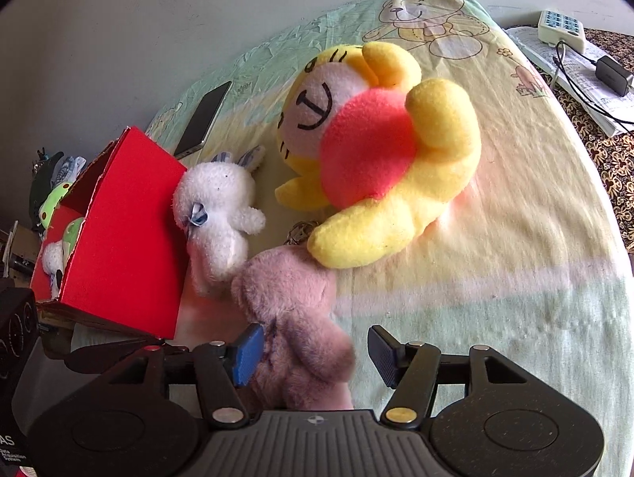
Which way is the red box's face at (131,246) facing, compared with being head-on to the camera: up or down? Up.
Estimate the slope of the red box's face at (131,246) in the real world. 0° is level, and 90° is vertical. 89 deg.
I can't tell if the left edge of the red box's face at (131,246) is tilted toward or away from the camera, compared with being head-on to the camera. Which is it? Toward.
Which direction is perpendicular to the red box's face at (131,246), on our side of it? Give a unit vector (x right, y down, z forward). [0.90, -0.14, -0.42]
